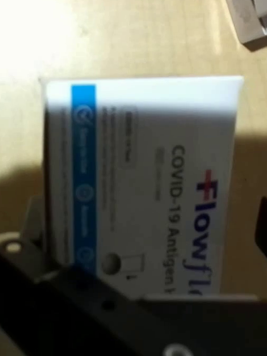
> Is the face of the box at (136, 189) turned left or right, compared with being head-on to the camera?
Right
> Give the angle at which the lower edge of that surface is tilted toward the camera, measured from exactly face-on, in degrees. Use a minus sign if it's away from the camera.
-22
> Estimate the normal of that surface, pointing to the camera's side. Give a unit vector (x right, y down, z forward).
(0.23, 0.34, -0.91)
